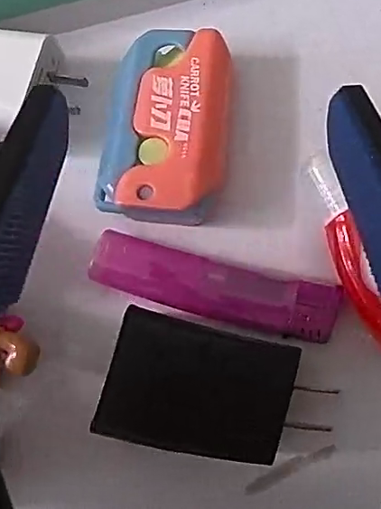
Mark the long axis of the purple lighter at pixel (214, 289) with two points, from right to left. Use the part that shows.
(337, 319) and (94, 249)
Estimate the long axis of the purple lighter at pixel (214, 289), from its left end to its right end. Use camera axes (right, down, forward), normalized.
(0.94, 0.30, -0.16)
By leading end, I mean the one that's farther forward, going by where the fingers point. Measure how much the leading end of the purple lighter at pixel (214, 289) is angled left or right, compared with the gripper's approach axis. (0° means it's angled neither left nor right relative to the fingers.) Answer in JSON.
{"direction": "left", "degrees": 71}
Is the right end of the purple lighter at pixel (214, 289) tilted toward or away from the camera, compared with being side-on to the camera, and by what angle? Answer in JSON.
{"direction": "toward", "degrees": 6}
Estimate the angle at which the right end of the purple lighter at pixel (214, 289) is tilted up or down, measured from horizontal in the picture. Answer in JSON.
{"direction": "down", "degrees": 16}
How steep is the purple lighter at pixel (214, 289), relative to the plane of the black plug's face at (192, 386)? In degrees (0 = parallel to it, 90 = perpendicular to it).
6 degrees
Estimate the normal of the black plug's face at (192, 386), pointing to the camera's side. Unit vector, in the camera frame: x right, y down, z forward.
(0.00, -0.17, -0.98)
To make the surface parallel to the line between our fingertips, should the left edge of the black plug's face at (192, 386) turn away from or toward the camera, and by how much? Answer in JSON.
{"turn": "none", "degrees": 0}
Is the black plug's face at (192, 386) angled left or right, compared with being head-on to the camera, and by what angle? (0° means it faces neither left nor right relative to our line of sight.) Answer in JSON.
{"direction": "none", "degrees": 0}
